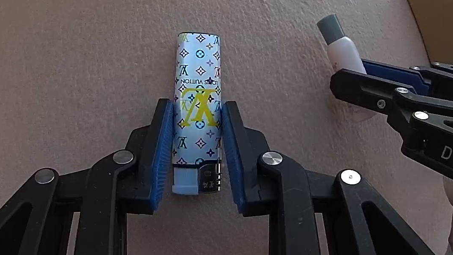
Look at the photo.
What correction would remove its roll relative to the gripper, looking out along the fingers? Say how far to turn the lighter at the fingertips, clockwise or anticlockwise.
Turn it 2° anticlockwise
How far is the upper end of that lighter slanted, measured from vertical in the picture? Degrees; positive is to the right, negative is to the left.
1
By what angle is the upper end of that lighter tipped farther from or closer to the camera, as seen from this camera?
7° farther
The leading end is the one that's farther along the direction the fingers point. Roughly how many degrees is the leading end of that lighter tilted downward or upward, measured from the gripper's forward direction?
52° up
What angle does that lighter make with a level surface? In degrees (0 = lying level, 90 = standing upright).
1°
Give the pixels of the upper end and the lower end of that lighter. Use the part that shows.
(199,32) and (195,195)
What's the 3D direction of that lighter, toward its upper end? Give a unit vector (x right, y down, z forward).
[0.00, -1.00, 0.06]
